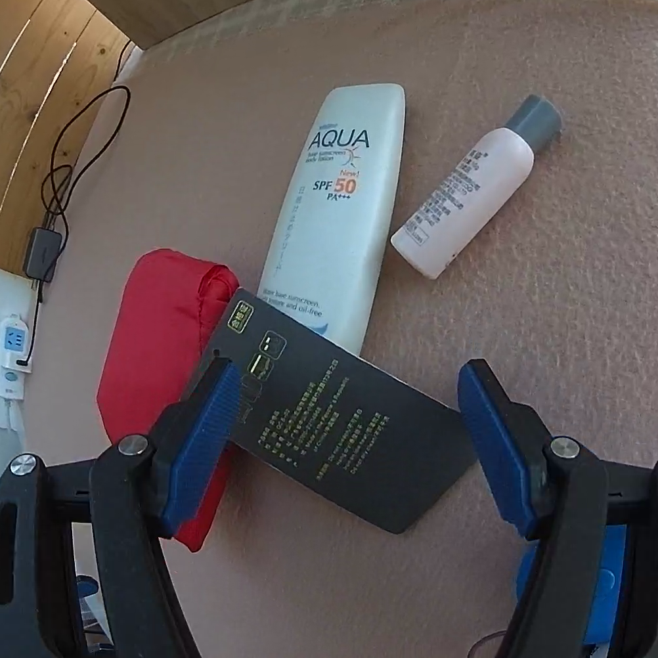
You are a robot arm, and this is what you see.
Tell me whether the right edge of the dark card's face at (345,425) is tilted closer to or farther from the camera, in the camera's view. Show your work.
Normal (right, down, forward): x=-0.22, y=0.02, z=-0.98
Result: Closer to the camera.

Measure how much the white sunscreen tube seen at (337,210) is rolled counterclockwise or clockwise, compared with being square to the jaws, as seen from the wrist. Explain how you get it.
Ends: upper (370,77); lower (307,344)
Axis, lower to upper (right, down, forward): x=0.21, y=-0.97, z=0.06
Fingers: x=0.04, y=-0.42, z=0.91
Result: Clockwise by 13 deg.

